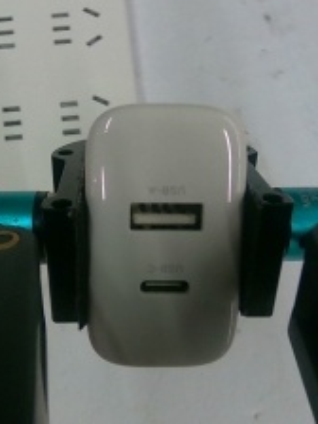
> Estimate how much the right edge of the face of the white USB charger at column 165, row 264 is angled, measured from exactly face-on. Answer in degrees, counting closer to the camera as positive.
-5
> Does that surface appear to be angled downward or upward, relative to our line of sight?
Downward
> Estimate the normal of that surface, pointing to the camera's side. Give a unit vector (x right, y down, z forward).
[0.07, 0.17, -0.98]
